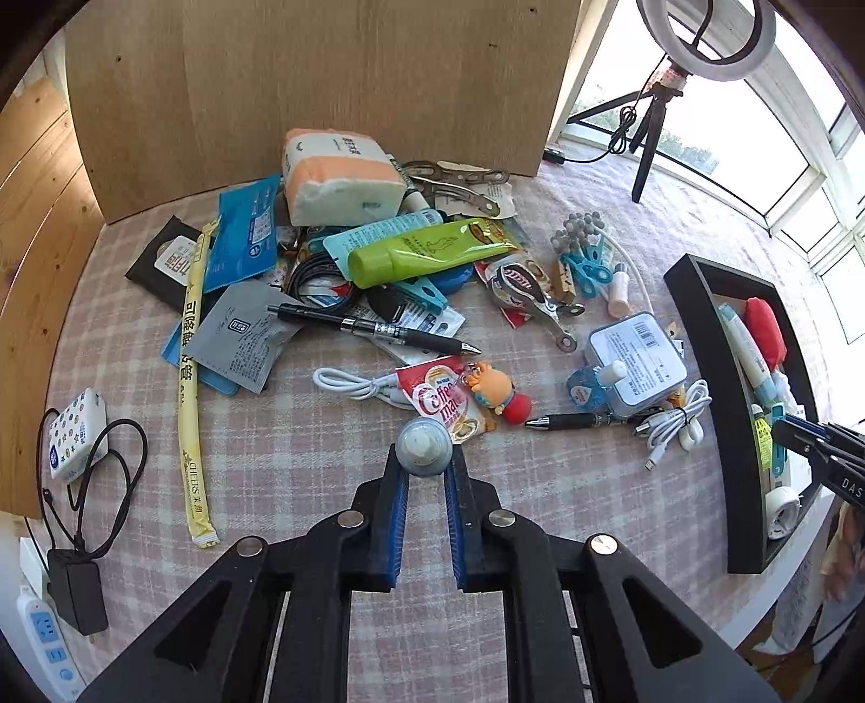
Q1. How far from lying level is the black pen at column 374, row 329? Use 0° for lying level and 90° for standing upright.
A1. 10 deg

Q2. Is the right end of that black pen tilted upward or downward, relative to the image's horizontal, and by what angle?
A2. Down by 12 deg

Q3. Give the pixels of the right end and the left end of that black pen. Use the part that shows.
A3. column 481, row 353 and column 268, row 306

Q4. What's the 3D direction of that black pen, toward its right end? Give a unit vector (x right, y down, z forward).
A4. (0.95, 0.21, 0.24)

